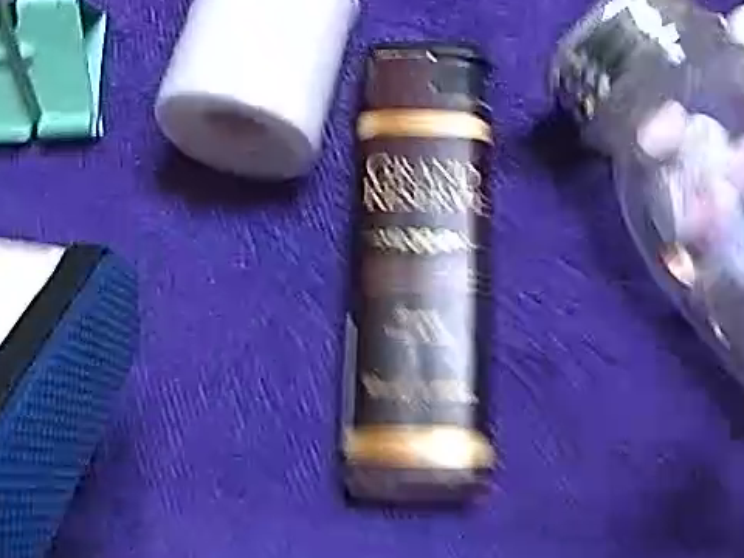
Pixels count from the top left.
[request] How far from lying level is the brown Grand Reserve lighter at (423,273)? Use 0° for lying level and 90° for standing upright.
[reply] 3 degrees
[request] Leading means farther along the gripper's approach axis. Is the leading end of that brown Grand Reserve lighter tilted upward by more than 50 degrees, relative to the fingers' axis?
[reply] no
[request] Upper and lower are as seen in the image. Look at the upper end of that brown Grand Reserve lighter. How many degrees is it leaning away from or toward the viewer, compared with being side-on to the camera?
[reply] 20 degrees away
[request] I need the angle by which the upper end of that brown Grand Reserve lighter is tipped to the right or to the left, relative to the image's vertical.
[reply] 1 degree right
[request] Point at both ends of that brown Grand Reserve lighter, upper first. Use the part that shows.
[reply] (428,41) and (419,503)
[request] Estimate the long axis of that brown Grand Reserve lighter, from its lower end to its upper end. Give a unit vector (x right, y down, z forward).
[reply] x=0.05, y=-0.95, z=0.31
